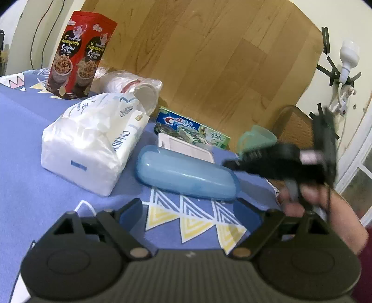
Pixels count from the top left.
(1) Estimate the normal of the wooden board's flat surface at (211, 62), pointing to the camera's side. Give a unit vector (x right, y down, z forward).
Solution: (-0.03, 0.45, -0.89)
